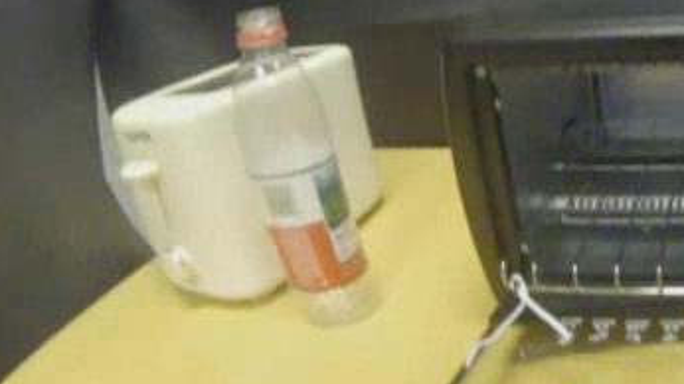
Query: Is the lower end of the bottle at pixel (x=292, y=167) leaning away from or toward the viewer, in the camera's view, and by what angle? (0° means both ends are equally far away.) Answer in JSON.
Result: {"direction": "away", "degrees": 15}
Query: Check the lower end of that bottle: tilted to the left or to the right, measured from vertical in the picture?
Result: right
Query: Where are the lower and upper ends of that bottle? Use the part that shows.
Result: (x=348, y=321) and (x=259, y=8)
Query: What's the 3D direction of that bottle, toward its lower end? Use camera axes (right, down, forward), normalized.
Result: x=0.24, y=0.92, z=0.30
